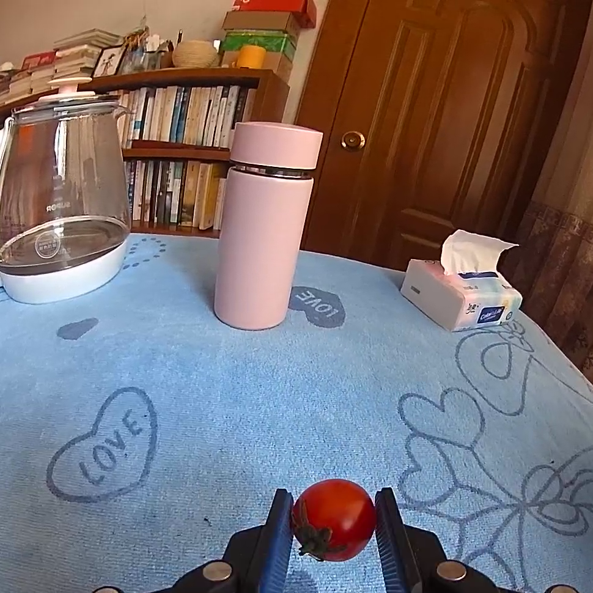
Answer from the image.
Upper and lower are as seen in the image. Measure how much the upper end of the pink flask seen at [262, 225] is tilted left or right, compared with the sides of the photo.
11 deg right

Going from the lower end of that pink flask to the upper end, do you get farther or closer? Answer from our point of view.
closer

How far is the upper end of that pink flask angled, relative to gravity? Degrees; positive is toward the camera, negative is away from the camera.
0

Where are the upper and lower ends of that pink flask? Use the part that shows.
[284, 123] and [245, 330]

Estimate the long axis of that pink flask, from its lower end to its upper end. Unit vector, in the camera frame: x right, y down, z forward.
[0.19, -0.89, -0.42]

